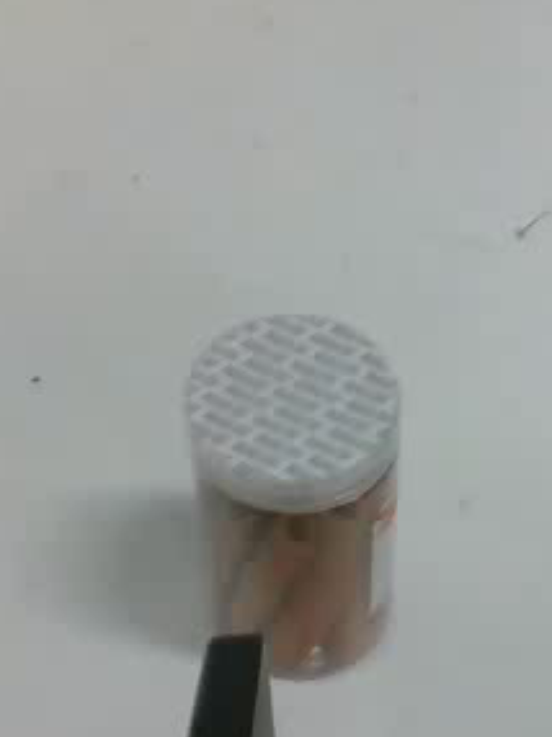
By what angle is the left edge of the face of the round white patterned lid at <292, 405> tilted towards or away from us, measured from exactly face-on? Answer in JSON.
{"direction": "away", "degrees": 1}
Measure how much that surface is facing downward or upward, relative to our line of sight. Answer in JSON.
{"direction": "up", "degrees": 37}
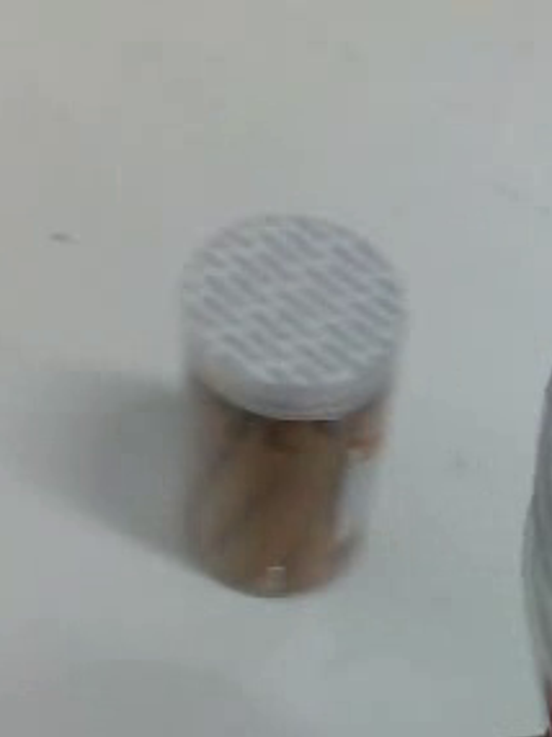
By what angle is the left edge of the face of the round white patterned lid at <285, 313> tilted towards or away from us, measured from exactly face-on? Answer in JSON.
{"direction": "towards", "degrees": 5}
